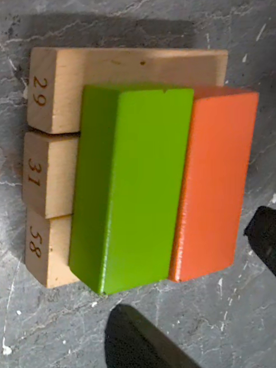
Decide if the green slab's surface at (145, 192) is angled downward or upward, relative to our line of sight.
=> Downward
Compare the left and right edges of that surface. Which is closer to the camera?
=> The left edge
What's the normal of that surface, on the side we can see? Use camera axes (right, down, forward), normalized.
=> (0.71, 0.30, -0.63)
